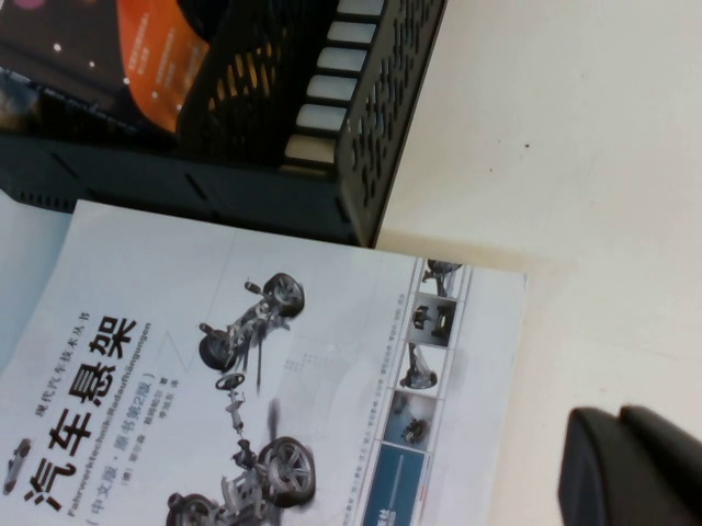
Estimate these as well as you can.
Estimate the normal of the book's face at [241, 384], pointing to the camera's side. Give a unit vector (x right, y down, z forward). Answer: [-0.17, -0.42, -0.89]
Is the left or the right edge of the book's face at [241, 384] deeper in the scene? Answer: Left.
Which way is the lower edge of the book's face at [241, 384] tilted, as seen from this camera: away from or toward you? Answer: Toward.
